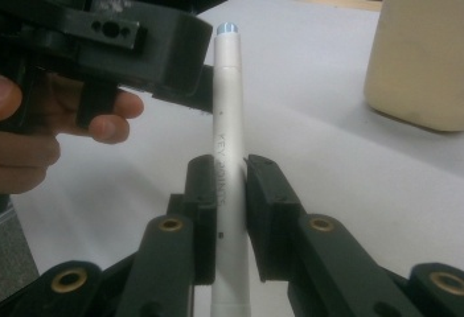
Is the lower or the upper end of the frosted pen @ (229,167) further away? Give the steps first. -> Ends: upper (225,23); lower (233,316)
Axis, lower to upper (right, down, forward): x=-0.03, y=-0.94, z=0.35
Result: Upper.
